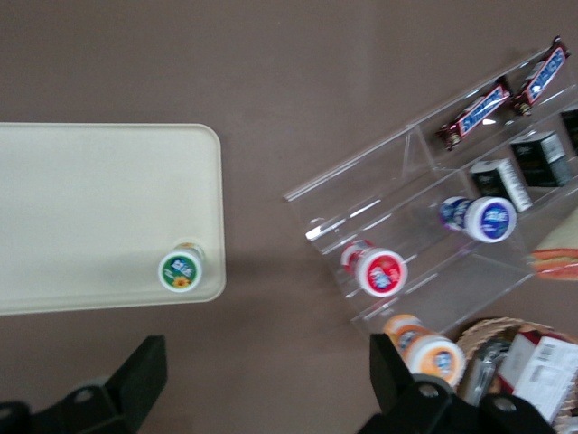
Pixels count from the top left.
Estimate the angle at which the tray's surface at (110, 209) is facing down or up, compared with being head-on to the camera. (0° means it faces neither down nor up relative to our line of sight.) down by 4°
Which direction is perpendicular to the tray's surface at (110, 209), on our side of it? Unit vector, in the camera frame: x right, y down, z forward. x=0.14, y=0.09, z=-0.99
